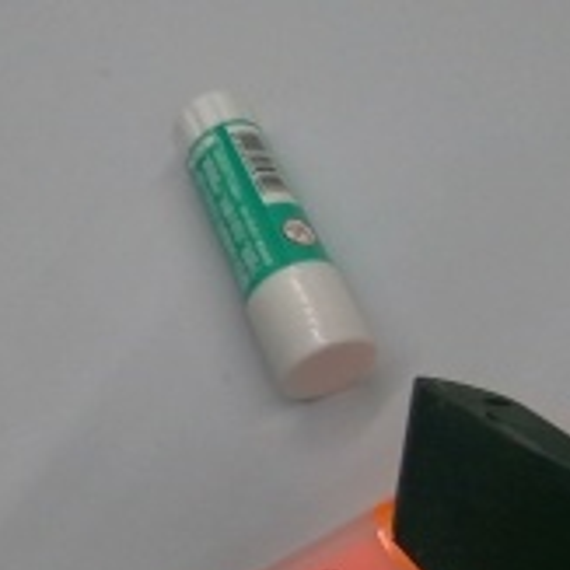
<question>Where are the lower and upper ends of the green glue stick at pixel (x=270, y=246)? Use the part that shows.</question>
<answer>(x=339, y=389) and (x=197, y=98)</answer>
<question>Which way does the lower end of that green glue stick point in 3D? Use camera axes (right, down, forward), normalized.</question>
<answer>[0.38, 0.76, -0.53]</answer>
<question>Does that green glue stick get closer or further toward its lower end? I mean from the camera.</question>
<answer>Closer.</answer>
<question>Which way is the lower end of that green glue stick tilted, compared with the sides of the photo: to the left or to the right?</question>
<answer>Right.</answer>
